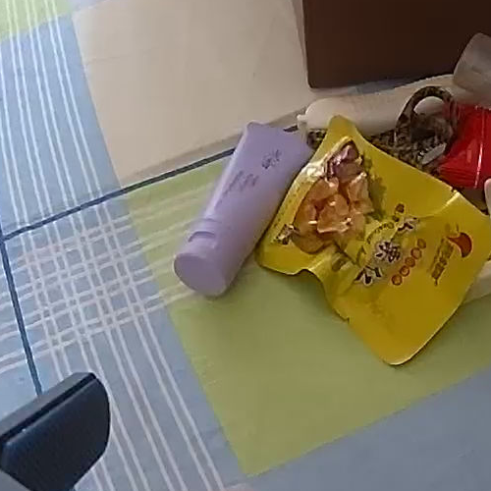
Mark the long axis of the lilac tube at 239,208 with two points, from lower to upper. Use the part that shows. 194,291 and 284,125
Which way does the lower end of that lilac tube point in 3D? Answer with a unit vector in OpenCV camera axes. [-0.35, 0.69, -0.63]
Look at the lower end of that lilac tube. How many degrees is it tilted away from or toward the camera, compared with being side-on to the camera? 42 degrees toward the camera
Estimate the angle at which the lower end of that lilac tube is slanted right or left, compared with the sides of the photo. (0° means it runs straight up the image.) 29 degrees left
